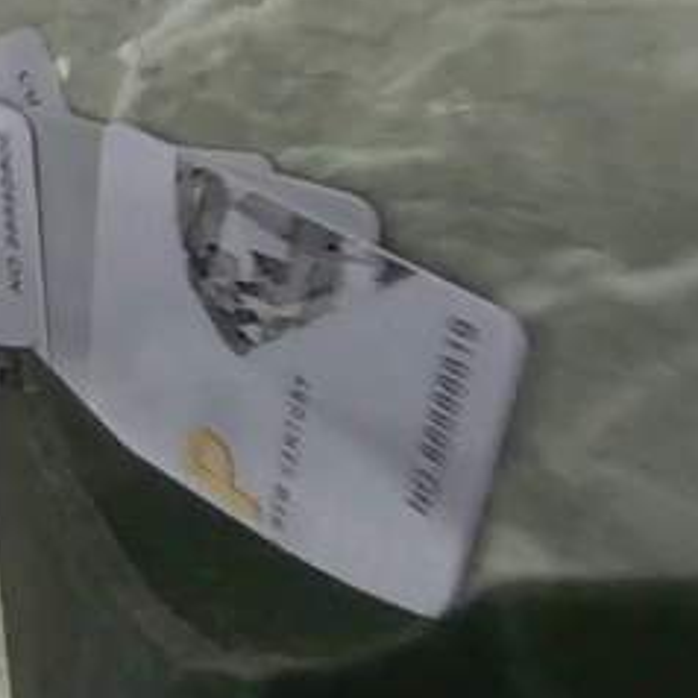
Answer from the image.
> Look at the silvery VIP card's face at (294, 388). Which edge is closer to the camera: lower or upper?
Upper
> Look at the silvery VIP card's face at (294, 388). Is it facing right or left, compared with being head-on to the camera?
Left
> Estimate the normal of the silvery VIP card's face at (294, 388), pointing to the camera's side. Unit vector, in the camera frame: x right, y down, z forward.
[-0.57, 0.41, -0.71]
